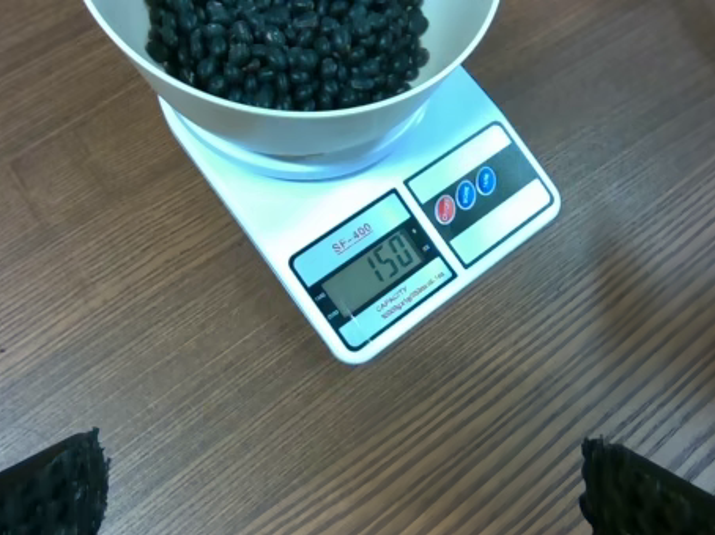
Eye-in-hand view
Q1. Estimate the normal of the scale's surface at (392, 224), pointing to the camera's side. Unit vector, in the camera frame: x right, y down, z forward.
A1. x=0.18, y=-0.19, z=-0.96

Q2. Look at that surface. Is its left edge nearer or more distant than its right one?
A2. nearer

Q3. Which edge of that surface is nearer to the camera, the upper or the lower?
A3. lower

